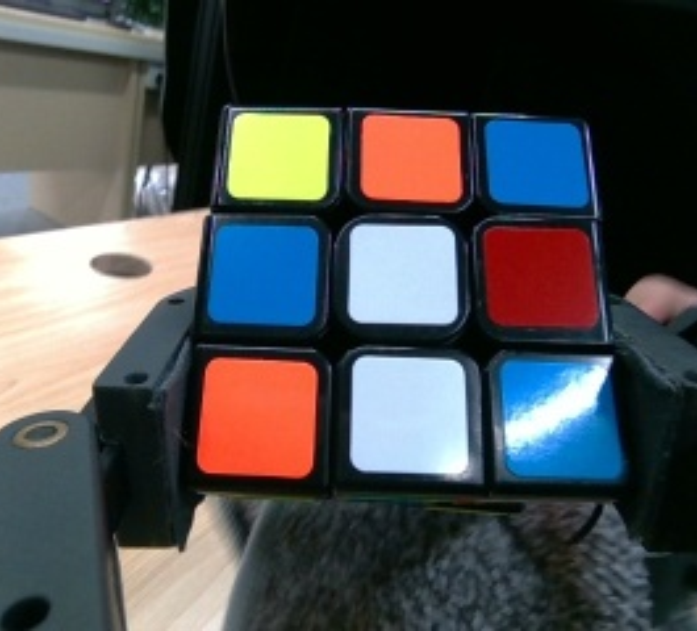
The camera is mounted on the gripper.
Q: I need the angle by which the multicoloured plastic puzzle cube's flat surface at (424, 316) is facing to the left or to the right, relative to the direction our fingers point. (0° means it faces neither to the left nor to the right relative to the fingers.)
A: Left by 4 deg.
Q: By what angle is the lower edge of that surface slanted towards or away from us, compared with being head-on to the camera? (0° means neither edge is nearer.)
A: Towards by 18 deg.
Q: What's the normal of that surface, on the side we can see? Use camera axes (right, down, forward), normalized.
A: x=-0.02, y=-0.31, z=-0.95
